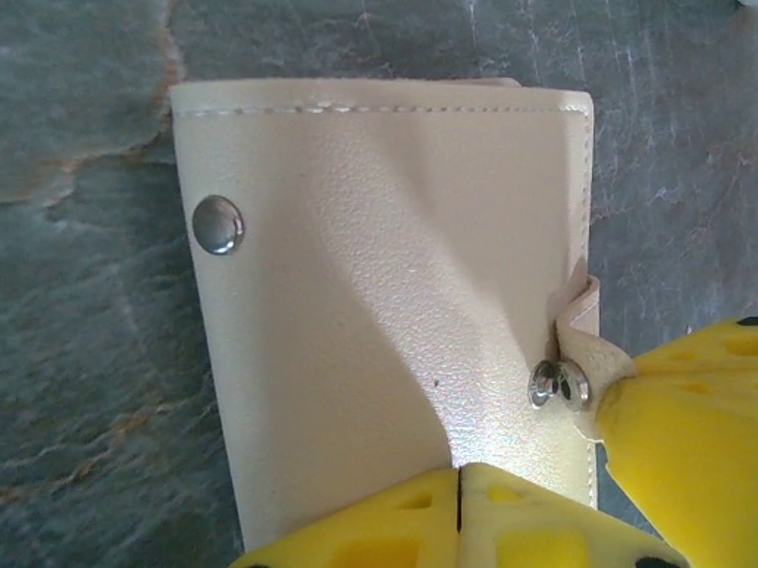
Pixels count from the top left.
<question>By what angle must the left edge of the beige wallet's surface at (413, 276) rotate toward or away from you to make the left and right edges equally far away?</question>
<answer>Turn it away from me by 39 deg</answer>
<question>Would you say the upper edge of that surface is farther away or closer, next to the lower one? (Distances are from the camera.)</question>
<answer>Closer</answer>
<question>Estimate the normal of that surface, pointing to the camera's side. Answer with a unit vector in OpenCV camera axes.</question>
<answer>x=0.57, y=0.13, z=-0.81</answer>
